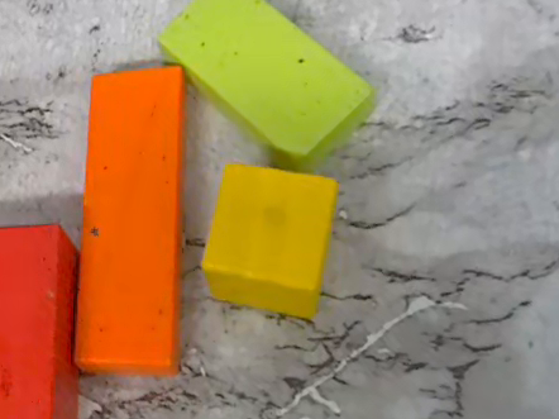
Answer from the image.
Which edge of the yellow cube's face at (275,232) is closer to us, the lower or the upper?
the lower edge
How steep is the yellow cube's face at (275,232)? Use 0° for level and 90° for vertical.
1 degree
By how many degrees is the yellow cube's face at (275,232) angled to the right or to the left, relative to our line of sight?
1 degree to the left
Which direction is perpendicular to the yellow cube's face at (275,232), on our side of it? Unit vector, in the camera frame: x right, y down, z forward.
(-0.02, -0.39, -0.92)
